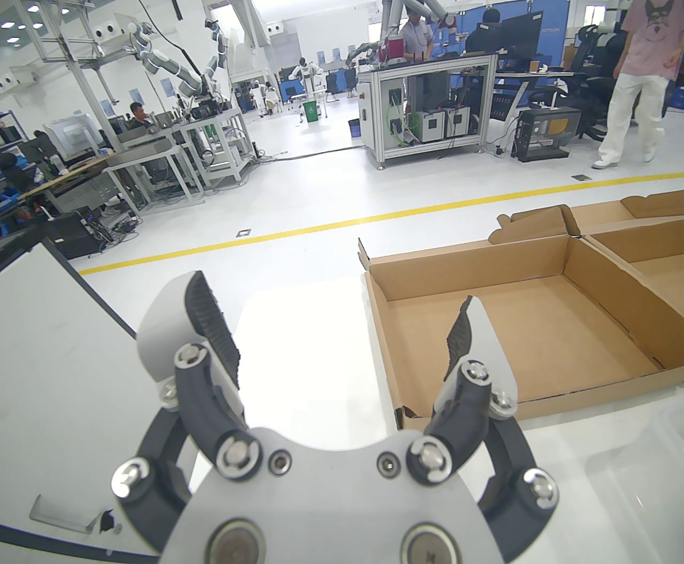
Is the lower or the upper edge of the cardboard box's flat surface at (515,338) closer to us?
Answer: The lower edge.
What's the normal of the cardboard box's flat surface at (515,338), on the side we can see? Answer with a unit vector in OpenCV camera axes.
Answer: [-0.16, -0.77, -0.62]
